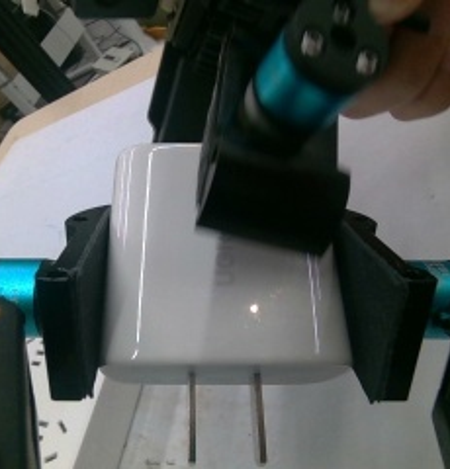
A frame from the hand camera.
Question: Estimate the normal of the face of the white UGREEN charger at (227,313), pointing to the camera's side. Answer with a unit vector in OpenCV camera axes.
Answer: (0.09, -0.31, -0.95)

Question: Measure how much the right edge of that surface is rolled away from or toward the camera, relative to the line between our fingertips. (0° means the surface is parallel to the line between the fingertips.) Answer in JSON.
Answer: {"direction": "toward", "degrees": 1}

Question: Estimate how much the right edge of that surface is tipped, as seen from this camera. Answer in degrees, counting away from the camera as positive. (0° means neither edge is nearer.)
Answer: 6

